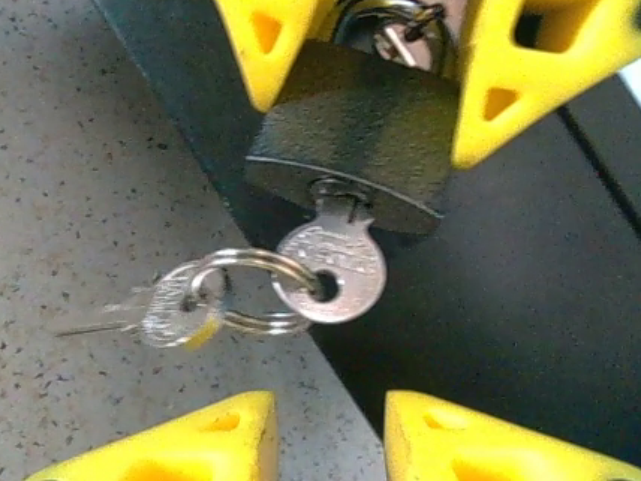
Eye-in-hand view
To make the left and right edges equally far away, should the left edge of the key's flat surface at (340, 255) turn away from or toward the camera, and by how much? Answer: turn it toward the camera by 3°
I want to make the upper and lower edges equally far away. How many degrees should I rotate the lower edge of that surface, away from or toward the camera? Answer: turn it away from the camera by 2°
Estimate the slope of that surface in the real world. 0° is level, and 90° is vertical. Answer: 53°
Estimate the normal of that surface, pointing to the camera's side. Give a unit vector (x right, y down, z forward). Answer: [-0.08, -0.05, -1.00]
